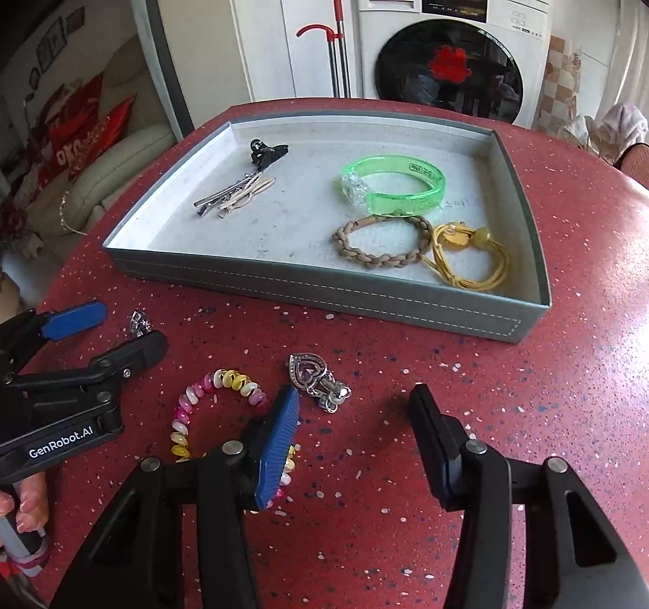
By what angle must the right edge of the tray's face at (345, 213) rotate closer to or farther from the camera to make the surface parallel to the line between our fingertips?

Turn it farther from the camera by 4°

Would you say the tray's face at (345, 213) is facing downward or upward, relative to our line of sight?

Up

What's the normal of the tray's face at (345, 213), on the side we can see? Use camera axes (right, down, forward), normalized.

(-0.15, -0.55, -0.82)

